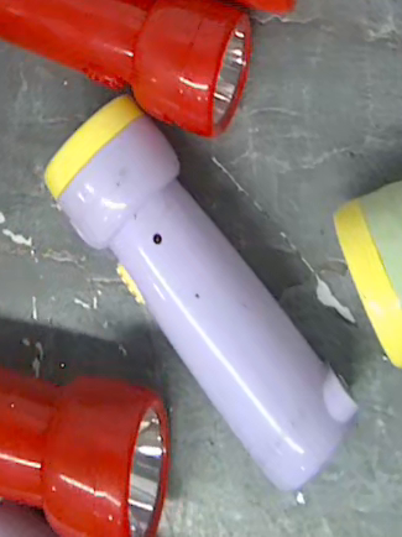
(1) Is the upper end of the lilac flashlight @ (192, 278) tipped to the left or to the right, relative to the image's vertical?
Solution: To the left
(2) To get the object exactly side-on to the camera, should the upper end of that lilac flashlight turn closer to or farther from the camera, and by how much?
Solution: Turn it farther from the camera by 4 deg
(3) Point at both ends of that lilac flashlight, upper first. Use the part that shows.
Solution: (81, 126) and (327, 463)
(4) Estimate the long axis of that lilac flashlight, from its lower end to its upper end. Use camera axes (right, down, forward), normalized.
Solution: [-0.66, -0.75, -0.06]
